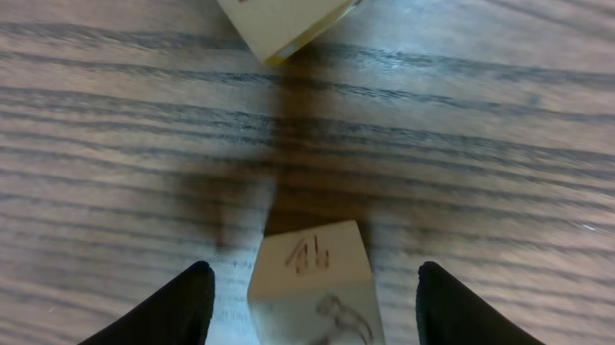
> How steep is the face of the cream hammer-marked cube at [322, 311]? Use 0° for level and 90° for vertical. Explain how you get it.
Normal (right, down, forward): [0.03, 0.19, -0.98]
Up: [-0.01, 0.29, -0.96]
Result: 7 degrees.
